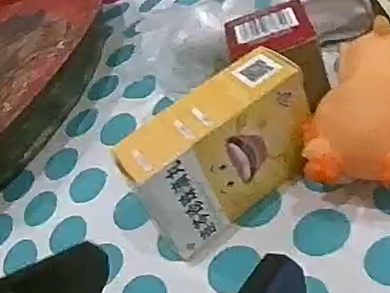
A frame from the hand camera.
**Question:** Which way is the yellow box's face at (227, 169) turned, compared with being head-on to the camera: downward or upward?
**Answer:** Down.

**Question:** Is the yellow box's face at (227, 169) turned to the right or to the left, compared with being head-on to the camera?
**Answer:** Right.

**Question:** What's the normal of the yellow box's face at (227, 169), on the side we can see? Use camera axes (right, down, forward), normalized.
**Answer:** x=0.47, y=0.44, z=-0.77

